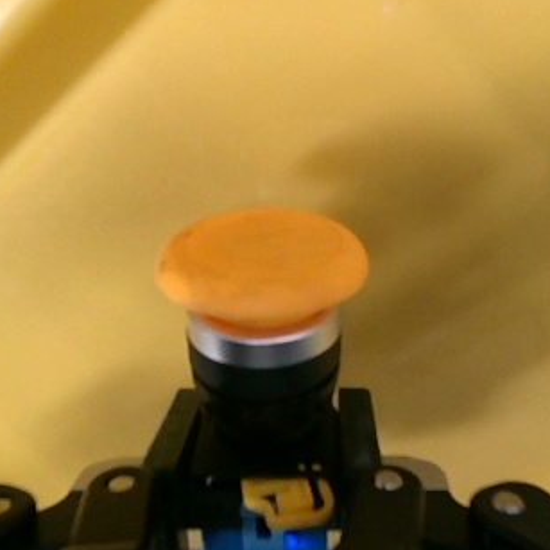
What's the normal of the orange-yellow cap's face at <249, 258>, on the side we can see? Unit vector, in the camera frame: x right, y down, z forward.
[0.05, -0.79, -0.61]

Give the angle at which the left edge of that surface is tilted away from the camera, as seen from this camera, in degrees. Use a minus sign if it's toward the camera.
-3

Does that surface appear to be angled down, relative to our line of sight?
no

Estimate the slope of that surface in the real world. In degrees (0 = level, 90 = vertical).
81 deg

